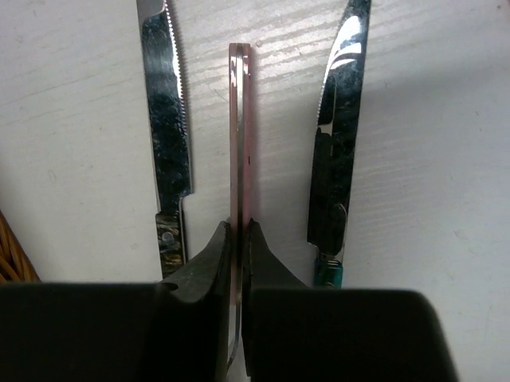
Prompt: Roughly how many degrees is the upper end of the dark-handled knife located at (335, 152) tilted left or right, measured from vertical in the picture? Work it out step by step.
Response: Ends: upper (351, 0); lower (320, 286)
Result: 6° right

